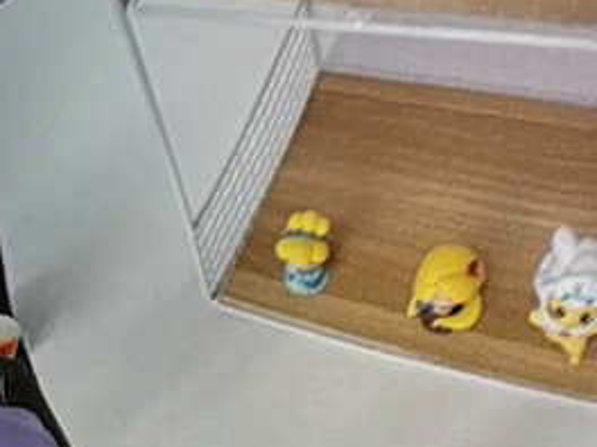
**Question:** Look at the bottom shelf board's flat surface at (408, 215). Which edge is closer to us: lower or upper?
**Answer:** The lower edge

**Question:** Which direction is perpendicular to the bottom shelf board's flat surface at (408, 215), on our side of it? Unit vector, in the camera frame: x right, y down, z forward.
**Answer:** [-0.10, -0.56, -0.82]

